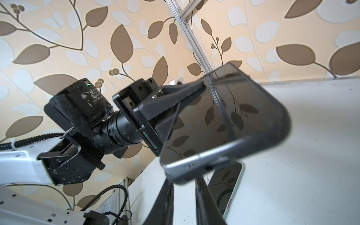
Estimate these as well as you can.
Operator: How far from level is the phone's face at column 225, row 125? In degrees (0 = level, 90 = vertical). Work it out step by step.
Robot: Normal (right, down, forward): x=-0.52, y=-0.78, z=-0.34
Up: x=-0.57, y=-0.73, z=-0.37
Result: 5°
